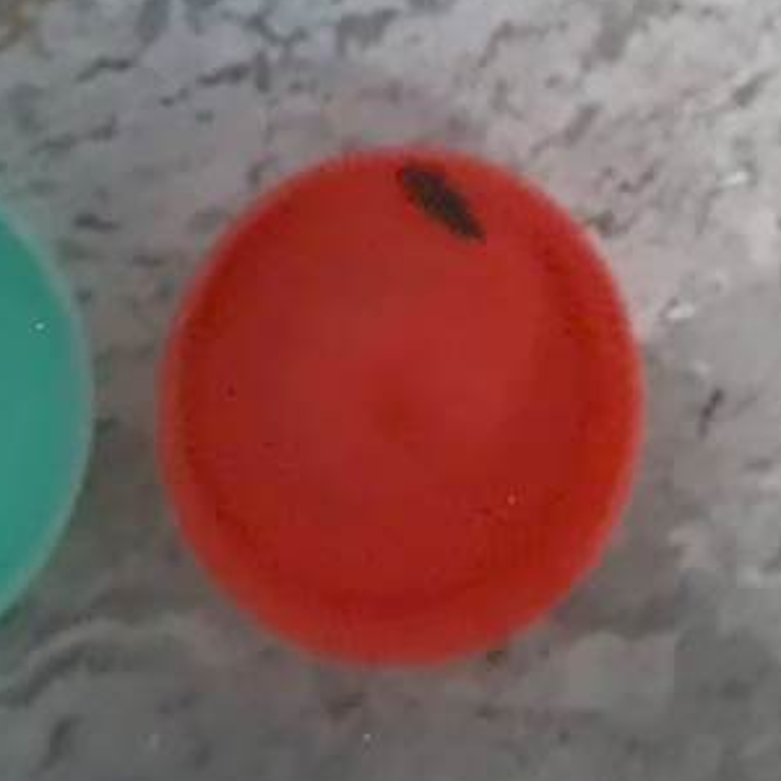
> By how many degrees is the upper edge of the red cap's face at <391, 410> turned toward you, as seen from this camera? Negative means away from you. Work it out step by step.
Normal (right, down, forward): x=0.03, y=0.10, z=-0.99
Result: 6
